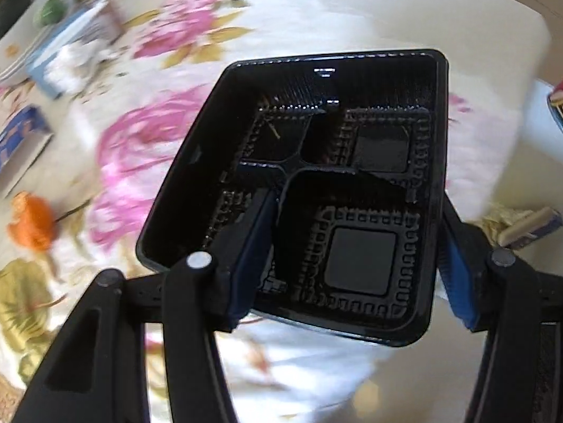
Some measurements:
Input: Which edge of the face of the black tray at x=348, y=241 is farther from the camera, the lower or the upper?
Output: the upper edge
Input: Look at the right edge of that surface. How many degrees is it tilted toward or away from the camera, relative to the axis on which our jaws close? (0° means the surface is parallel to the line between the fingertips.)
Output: 14 degrees toward the camera
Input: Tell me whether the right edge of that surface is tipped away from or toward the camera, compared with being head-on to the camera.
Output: toward the camera
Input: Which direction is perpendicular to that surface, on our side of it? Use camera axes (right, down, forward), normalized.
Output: [-0.39, -0.42, -0.82]
